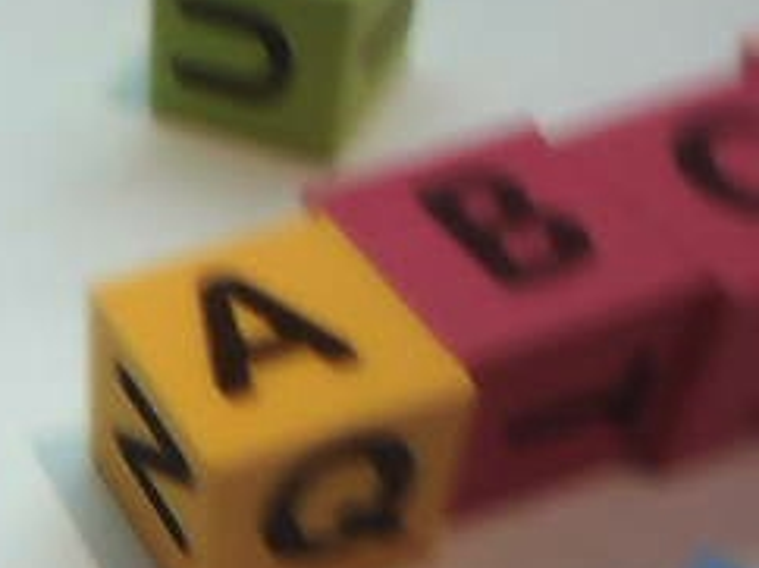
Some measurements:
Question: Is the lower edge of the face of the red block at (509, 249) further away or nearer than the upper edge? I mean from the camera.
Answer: Nearer.

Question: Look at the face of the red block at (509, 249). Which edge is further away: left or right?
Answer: Right.

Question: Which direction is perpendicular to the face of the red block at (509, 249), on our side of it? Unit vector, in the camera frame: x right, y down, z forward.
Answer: [0.14, -0.71, -0.69]

